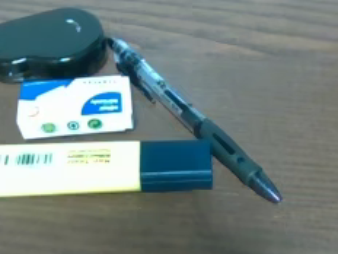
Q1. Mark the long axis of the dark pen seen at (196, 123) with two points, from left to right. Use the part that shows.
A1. (106, 42) and (281, 199)

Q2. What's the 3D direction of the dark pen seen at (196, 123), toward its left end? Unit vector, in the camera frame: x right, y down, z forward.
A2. x=-0.62, y=-0.57, z=0.54

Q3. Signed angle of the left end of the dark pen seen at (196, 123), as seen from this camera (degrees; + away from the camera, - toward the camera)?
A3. 32

